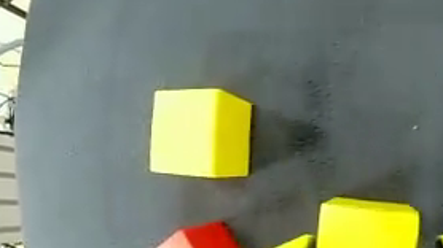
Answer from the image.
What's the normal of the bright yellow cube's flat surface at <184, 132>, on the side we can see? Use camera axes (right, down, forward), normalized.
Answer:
x=-0.49, y=-0.13, z=-0.86
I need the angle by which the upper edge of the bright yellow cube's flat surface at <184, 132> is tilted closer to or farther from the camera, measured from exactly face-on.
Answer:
7 degrees farther
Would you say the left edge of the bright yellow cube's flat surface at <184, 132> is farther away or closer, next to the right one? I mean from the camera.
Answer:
farther away
